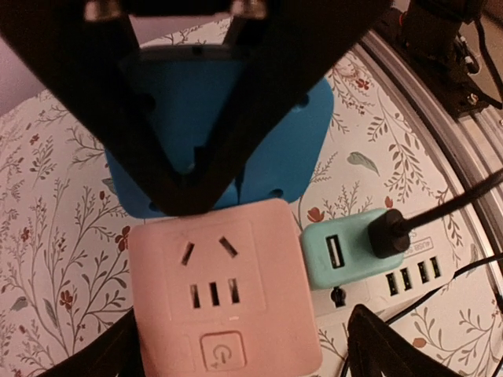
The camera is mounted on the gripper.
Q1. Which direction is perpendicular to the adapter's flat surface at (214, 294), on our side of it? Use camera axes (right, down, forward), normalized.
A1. [-0.06, -0.35, -0.94]

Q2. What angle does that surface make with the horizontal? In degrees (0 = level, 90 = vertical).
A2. 6 degrees

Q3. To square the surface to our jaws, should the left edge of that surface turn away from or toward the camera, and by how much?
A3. turn it toward the camera by 4 degrees

